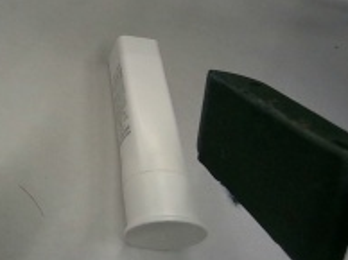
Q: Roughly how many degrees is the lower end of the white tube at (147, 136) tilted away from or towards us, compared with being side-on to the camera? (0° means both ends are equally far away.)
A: towards by 36°
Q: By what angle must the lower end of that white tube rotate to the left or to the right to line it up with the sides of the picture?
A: turn it left by 9°
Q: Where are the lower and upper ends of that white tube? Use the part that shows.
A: (165, 250) and (131, 34)
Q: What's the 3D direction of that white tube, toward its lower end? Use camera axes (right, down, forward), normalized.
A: x=0.15, y=0.81, z=-0.56
